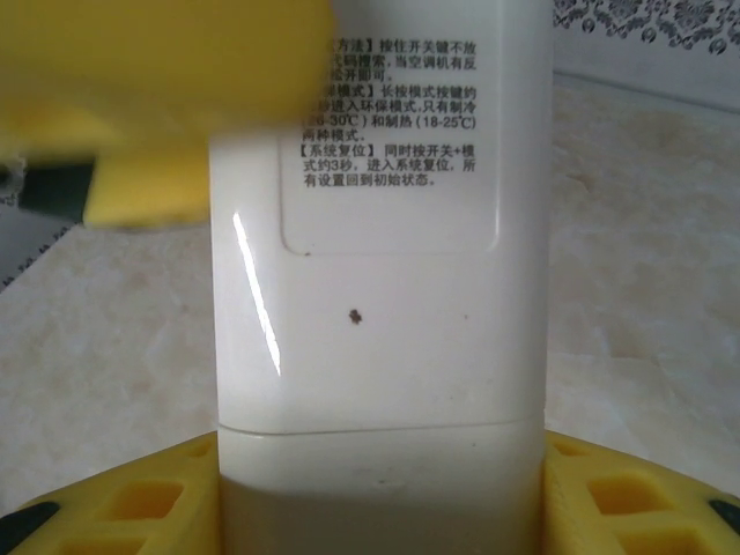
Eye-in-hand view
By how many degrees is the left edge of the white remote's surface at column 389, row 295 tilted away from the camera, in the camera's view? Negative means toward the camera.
-6
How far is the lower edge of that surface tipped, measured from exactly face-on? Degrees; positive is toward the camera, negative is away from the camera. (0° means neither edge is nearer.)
-5
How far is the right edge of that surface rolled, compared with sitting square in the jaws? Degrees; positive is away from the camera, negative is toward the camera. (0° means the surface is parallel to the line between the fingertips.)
4
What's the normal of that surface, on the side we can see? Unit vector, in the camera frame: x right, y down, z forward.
[0.07, 0.04, -1.00]
